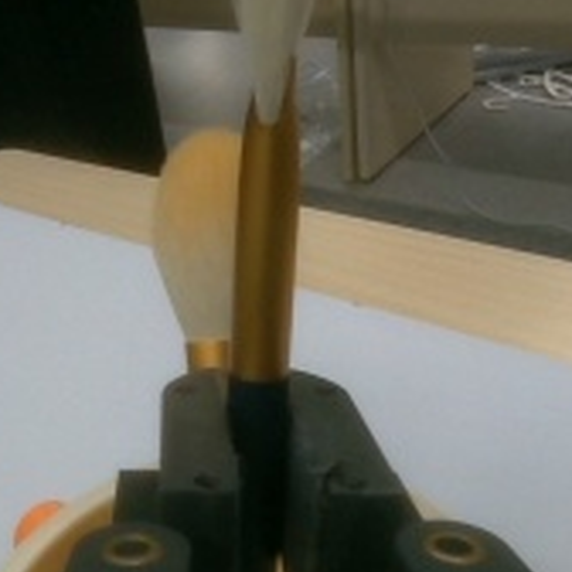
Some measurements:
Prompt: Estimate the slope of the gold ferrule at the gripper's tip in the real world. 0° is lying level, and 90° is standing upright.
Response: 70 degrees

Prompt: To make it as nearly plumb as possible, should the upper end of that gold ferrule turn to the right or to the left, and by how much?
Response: turn it left by 12 degrees

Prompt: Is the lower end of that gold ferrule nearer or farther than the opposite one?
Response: farther

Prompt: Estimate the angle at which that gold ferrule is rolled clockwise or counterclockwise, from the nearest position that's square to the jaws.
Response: CW by 2 degrees

